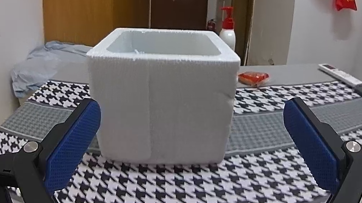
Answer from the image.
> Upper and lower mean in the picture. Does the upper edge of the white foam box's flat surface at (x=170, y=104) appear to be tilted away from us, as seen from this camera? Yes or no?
no
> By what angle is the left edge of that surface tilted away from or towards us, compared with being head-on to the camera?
4 degrees towards us
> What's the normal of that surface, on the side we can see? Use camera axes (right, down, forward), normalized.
[0.11, 0.49, -0.87]
